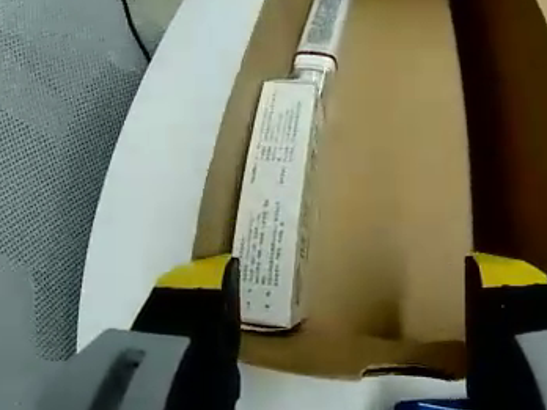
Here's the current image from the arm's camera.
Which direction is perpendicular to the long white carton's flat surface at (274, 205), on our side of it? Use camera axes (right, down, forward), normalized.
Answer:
[-0.18, -0.25, -0.95]
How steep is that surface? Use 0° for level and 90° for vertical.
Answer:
3 degrees
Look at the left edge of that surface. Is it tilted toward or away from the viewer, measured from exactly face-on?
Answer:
away
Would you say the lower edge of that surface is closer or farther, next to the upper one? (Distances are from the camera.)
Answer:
closer
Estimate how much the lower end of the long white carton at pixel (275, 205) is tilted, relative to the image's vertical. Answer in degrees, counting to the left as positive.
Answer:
6
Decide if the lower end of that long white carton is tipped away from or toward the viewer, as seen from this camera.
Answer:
toward
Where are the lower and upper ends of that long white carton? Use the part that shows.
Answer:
(266, 330) and (290, 80)
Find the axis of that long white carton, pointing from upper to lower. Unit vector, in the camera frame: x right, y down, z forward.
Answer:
[-0.11, 0.97, -0.23]
